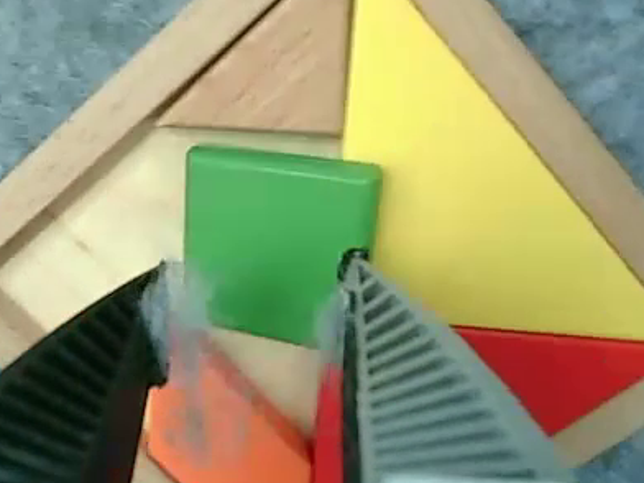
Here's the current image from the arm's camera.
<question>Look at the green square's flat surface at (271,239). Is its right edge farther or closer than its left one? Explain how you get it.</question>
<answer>Normal (right, down, forward): [-0.13, 0.35, -0.93]
Result: closer</answer>
